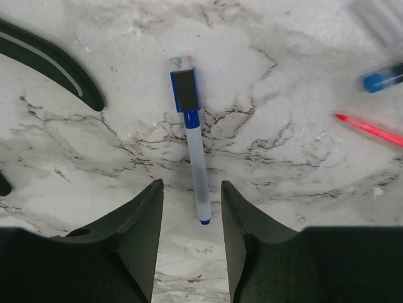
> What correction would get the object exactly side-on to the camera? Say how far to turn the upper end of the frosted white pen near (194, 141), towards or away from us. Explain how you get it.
Ends: upper (181, 56); lower (207, 224)
Axis, lower to upper (right, down, forward): [-0.12, -0.88, -0.46]
Result: turn it 28 degrees away from us
